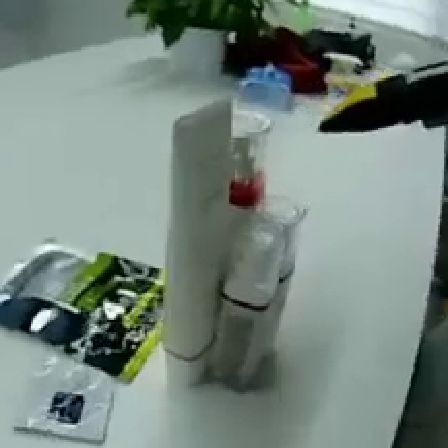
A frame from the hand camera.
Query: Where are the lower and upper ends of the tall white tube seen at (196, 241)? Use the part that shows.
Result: (184, 384) and (206, 98)
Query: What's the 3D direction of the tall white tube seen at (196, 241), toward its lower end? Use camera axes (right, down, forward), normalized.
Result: (-0.10, 0.86, 0.50)
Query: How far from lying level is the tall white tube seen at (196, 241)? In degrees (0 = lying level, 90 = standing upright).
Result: 87 deg
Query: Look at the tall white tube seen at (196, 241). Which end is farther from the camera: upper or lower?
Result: lower
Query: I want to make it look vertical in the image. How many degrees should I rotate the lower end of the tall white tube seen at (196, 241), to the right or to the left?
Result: turn it 4 deg right
